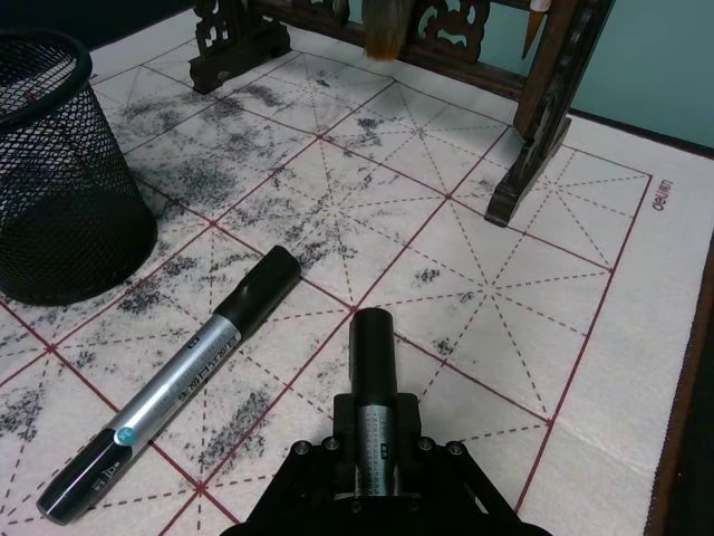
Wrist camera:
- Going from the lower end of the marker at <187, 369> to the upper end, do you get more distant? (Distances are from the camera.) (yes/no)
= yes
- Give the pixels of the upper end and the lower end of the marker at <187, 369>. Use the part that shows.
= <293, 257> and <47, 518>
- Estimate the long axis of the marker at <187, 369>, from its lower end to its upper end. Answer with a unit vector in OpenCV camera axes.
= [0.54, -0.66, 0.52]
